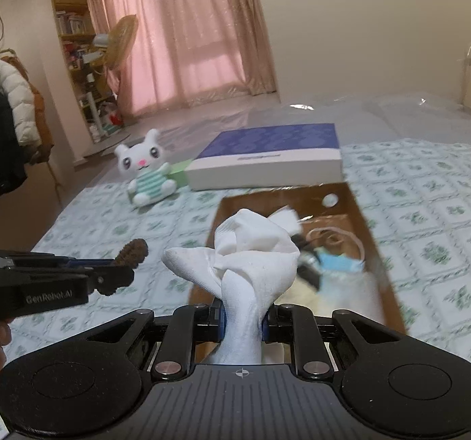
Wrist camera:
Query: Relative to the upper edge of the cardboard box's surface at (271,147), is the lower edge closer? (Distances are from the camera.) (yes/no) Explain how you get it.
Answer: Normal (right, down, forward): [-0.23, -0.78, -0.58]
Result: Yes
